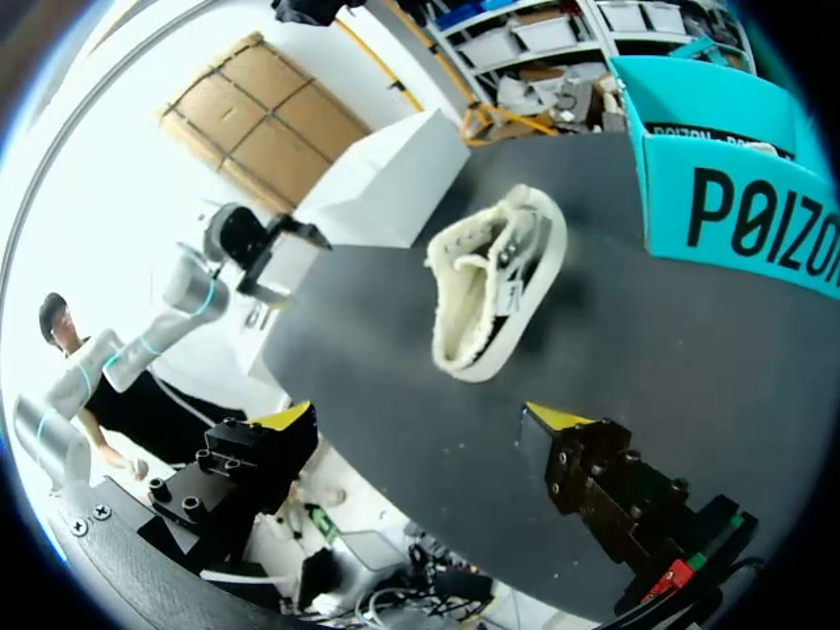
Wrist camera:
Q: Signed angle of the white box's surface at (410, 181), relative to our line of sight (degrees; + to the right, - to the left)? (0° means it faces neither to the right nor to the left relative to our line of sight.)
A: 41
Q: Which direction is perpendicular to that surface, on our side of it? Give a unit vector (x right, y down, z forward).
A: (0.68, 0.24, -0.69)
